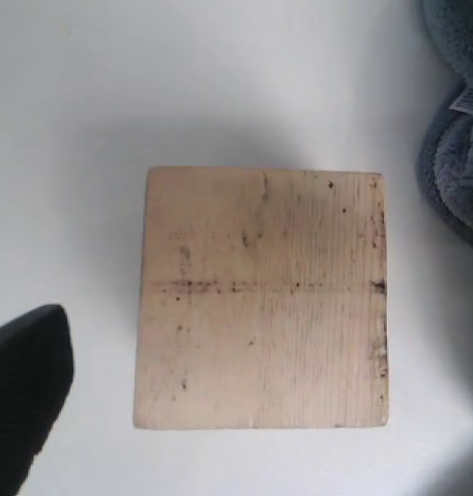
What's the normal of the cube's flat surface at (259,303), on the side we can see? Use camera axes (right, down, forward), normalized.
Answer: (0.00, -0.10, -1.00)
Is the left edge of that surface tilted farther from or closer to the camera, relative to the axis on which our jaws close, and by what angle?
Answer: Closer by 3°
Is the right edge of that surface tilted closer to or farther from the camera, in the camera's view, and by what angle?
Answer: Farther by 3°
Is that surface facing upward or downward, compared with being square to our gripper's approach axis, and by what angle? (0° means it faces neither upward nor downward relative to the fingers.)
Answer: Up by 28°
